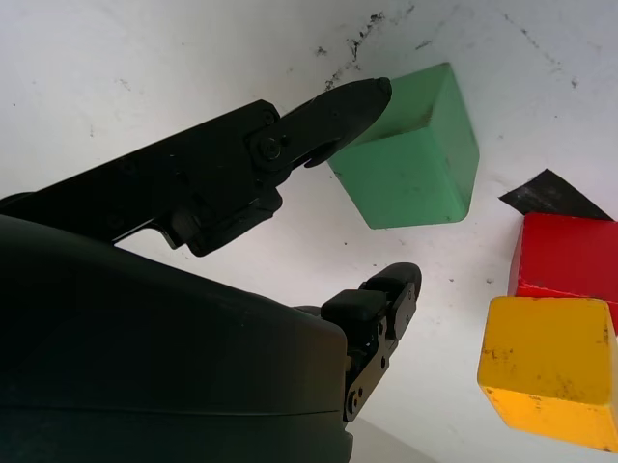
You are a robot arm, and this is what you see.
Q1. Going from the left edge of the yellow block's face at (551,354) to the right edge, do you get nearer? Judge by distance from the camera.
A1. Yes.

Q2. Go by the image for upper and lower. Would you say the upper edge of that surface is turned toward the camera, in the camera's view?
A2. No.

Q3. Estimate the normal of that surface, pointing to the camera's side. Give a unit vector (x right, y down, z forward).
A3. x=-0.54, y=-0.65, z=-0.53

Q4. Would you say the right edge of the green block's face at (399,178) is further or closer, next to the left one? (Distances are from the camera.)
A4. Closer.

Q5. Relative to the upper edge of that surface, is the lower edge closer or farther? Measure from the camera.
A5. Farther.

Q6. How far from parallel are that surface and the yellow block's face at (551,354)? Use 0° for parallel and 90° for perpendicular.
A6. 89 degrees.

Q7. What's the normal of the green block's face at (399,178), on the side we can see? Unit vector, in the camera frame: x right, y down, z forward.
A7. x=-0.40, y=0.74, z=-0.55

